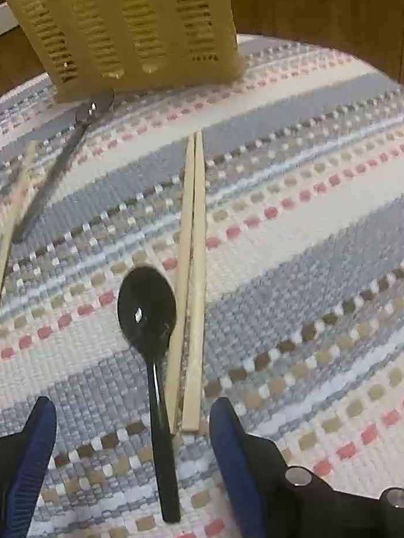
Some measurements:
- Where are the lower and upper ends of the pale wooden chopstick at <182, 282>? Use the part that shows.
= <167, 432> and <191, 133>
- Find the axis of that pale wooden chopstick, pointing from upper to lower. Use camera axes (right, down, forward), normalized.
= x=-0.05, y=0.85, z=-0.52
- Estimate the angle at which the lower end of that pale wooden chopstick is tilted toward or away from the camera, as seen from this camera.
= 35° toward
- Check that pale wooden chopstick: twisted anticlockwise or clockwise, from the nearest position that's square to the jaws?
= Clockwise
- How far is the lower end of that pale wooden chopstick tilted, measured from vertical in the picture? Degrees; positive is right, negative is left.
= -5
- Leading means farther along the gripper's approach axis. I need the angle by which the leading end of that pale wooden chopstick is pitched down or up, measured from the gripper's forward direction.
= 53° up
